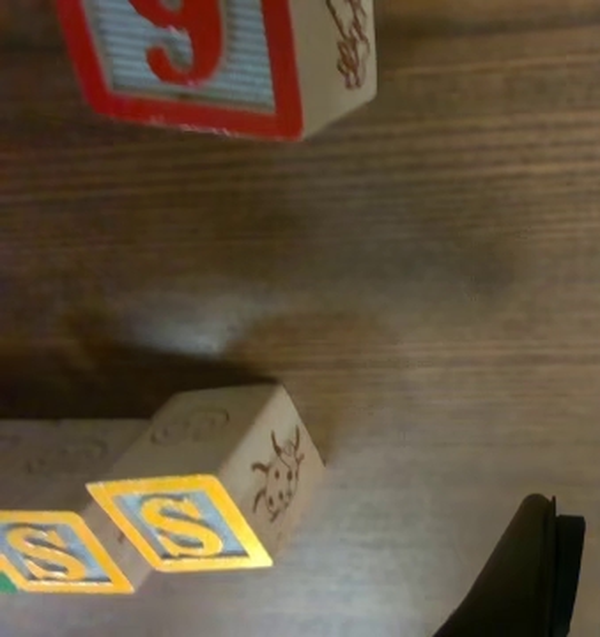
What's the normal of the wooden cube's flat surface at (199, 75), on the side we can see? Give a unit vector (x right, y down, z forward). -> (-0.41, 0.47, -0.78)
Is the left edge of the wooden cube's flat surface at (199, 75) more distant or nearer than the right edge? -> More distant
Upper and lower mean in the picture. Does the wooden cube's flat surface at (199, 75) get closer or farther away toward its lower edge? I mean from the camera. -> Farther away
